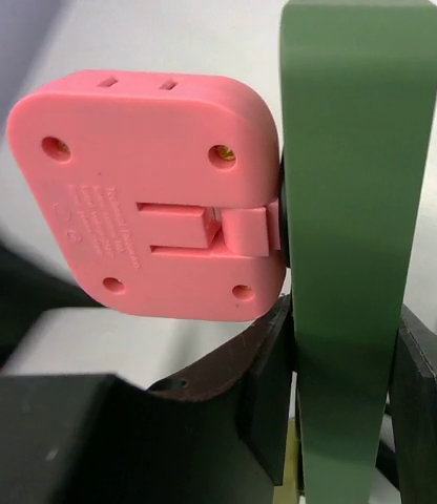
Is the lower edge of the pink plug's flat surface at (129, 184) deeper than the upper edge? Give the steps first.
Normal (right, down, forward): [-0.23, 0.58, -0.78]
Result: Yes.

